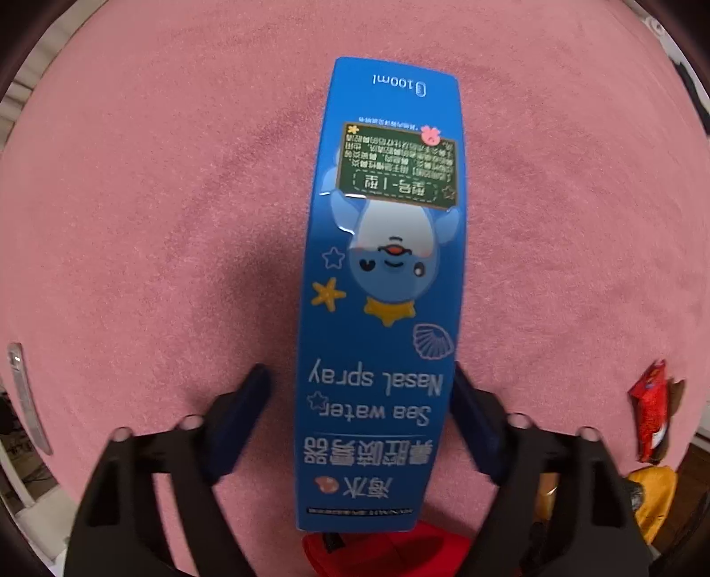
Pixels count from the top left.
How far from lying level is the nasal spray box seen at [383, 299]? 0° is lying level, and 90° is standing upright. 1°
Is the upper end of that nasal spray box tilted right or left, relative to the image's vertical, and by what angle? right by 6°
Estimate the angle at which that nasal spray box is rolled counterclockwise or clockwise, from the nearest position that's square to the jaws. clockwise by 5°
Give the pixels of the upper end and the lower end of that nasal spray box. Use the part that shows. [398, 58] and [351, 538]
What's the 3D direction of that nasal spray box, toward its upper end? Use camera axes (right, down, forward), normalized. (0.10, -1.00, 0.01)
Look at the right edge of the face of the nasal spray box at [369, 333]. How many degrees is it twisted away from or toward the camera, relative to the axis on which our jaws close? away by 2°
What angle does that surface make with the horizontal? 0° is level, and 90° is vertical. 4°
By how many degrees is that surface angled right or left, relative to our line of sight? right by 6°
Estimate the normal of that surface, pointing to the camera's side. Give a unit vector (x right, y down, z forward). (0.05, -0.01, -1.00)
